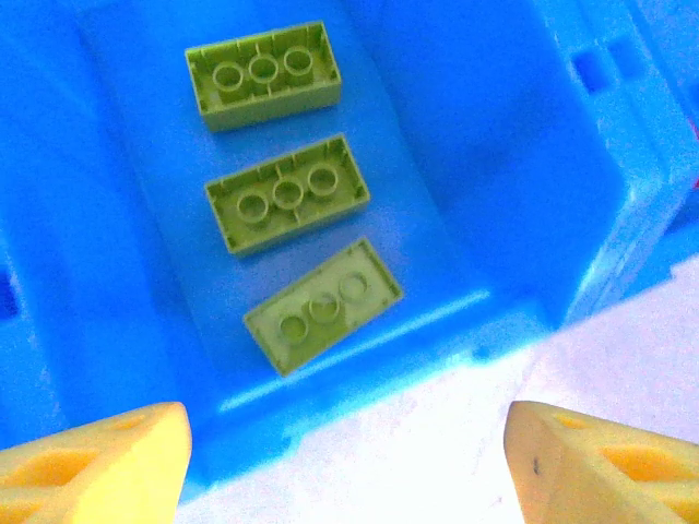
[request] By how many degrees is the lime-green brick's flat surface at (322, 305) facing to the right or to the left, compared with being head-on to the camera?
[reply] 0 deg
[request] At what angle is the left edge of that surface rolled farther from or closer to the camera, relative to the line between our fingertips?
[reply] Closer by 3 deg
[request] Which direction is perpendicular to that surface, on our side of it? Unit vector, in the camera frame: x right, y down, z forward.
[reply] (0.07, -0.19, -0.98)
